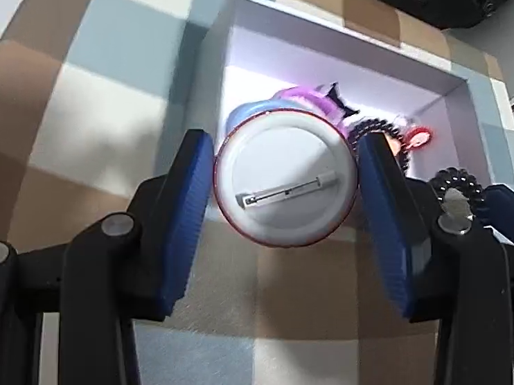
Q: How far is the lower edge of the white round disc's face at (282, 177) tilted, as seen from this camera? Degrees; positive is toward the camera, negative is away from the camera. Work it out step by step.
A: Normal (right, down, forward): x=-0.07, y=-0.08, z=-0.99
Result: 6
